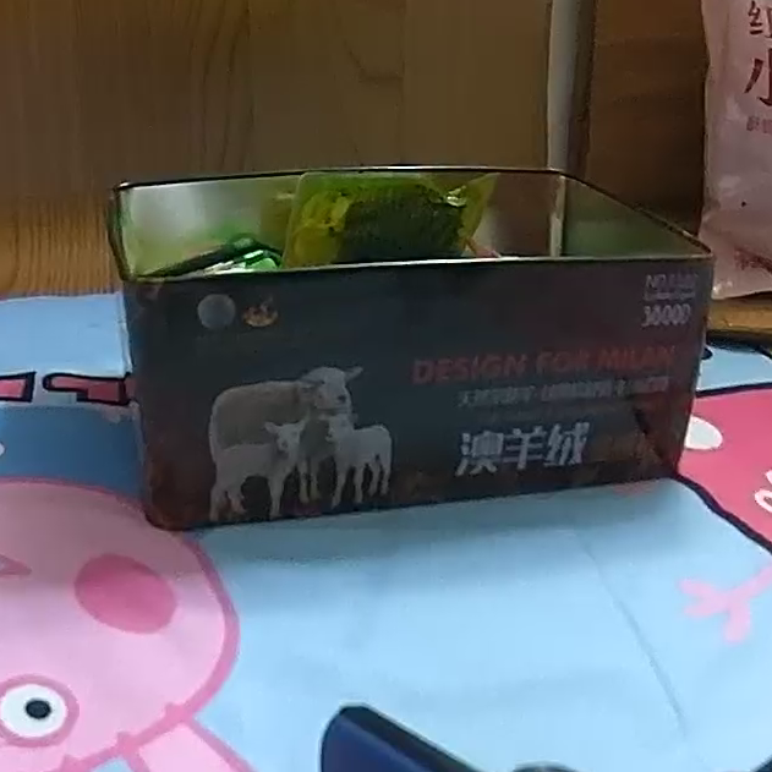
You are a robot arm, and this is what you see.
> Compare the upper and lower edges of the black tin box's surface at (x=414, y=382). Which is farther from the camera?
Lower
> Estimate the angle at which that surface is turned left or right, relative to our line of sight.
21 deg right
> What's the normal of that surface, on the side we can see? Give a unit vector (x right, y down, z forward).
(0.30, 0.43, -0.85)
